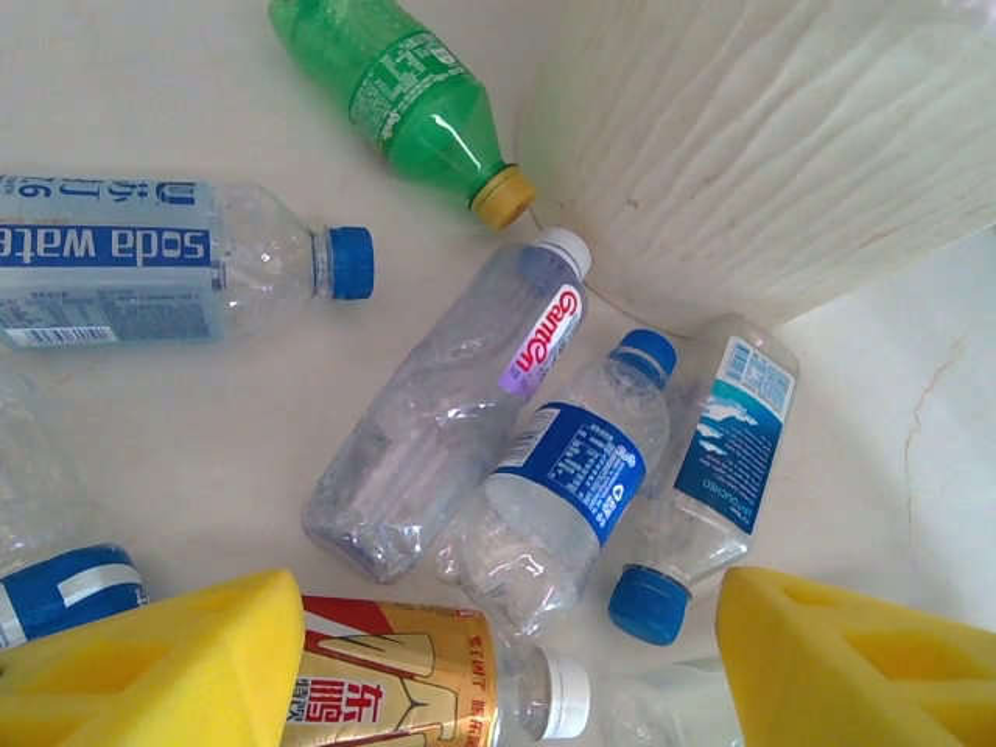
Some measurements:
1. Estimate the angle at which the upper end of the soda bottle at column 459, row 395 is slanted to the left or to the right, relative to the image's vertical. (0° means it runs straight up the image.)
36° right
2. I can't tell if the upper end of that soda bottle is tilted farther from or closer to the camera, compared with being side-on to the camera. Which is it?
farther
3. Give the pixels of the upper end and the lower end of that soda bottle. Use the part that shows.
column 576, row 237 and column 338, row 559
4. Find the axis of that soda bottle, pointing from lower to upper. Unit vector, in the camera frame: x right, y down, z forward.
(0.53, -0.74, 0.41)
